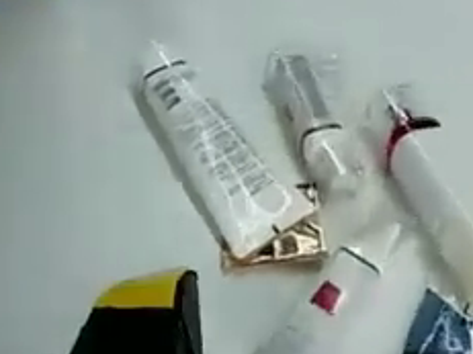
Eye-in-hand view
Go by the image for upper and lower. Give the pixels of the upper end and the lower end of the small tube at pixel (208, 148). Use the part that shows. (150, 48) and (276, 242)
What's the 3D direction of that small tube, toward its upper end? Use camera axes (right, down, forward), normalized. (-0.53, -0.73, 0.43)
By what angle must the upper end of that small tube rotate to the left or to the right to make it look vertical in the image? turn it 33 degrees right
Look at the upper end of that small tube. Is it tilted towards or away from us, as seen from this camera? away
